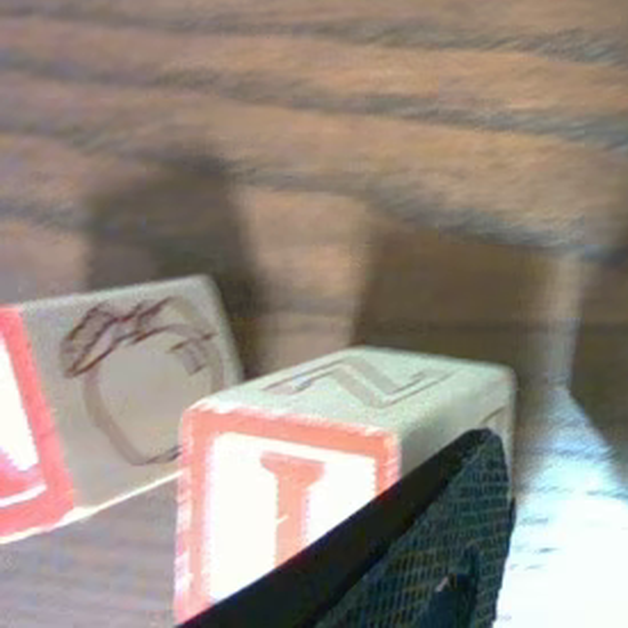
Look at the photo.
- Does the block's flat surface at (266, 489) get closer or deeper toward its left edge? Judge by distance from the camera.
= Deeper
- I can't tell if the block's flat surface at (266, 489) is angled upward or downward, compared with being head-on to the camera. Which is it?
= Downward
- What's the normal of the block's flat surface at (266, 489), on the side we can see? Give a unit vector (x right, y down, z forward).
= x=-0.64, y=0.16, z=-0.76
